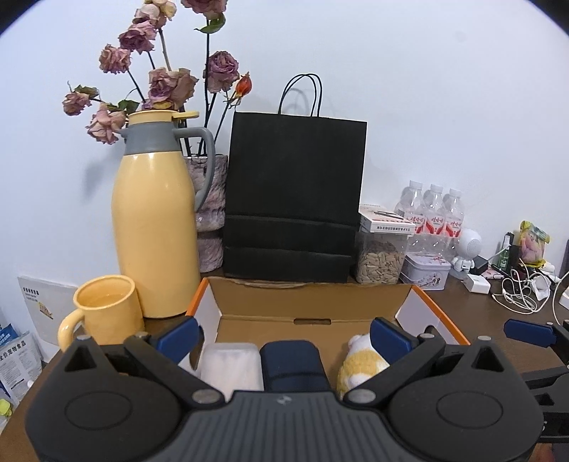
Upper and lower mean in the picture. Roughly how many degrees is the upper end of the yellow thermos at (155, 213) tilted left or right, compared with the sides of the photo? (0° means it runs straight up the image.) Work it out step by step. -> Ends: upper (154, 109); lower (171, 317)
Result: Left by 5 degrees
